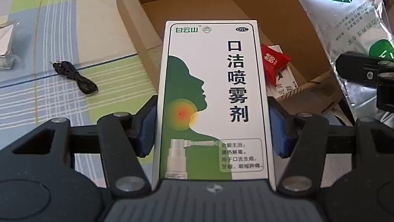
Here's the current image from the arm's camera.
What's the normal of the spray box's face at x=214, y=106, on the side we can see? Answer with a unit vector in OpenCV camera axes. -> x=-0.05, y=-0.40, z=-0.92
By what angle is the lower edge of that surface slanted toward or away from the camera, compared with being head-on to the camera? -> 24° toward the camera
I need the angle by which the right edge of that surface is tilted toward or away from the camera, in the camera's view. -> 0°
